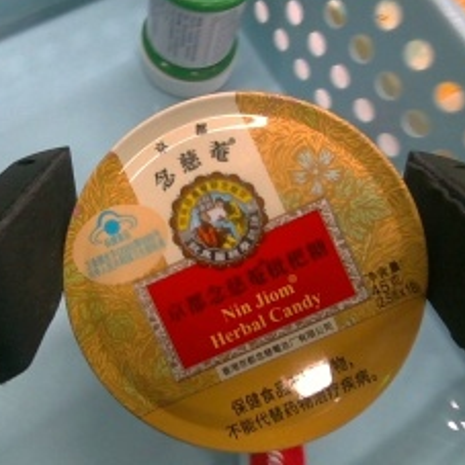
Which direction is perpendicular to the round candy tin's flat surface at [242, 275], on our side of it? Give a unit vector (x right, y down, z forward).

(0.05, 0.01, -1.00)

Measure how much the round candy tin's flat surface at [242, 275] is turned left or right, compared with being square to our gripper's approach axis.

0°

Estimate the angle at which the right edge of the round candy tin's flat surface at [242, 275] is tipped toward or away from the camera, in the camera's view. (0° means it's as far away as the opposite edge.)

Away from the camera by 4°

